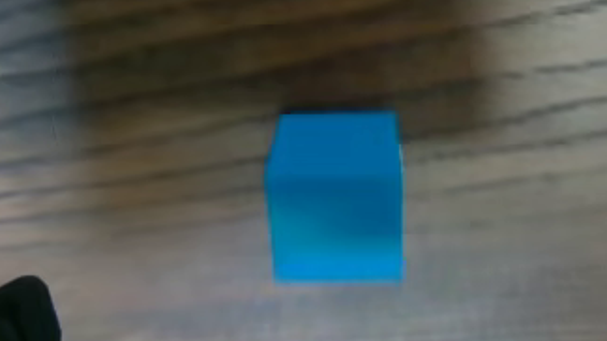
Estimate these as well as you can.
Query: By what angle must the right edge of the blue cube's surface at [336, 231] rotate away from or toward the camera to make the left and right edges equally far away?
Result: Turn it 3° away from the camera
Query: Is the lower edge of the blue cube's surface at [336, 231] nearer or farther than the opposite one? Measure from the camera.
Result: Farther
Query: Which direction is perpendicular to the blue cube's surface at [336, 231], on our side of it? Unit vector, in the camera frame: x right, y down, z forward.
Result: [-0.09, 0.45, -0.89]
